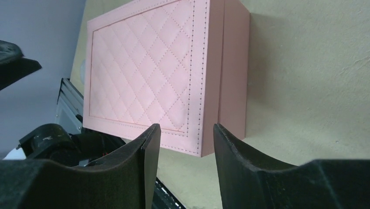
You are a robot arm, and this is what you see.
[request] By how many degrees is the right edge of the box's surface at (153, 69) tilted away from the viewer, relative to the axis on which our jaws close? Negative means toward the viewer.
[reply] -36
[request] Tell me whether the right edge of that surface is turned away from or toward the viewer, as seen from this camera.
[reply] Toward
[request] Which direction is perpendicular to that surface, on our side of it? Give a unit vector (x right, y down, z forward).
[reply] x=-0.60, y=-0.03, z=-0.80
